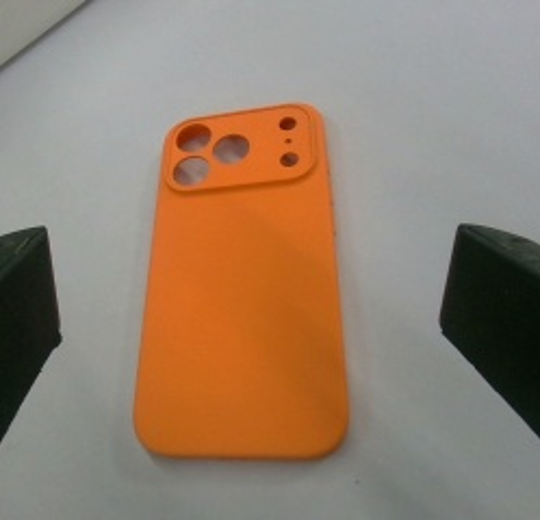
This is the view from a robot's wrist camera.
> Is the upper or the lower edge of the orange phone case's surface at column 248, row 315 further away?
Upper
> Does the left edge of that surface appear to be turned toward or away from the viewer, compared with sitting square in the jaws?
Away
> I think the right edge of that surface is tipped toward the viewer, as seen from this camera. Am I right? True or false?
True
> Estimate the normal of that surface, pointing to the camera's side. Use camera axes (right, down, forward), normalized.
[-0.13, -0.44, -0.89]
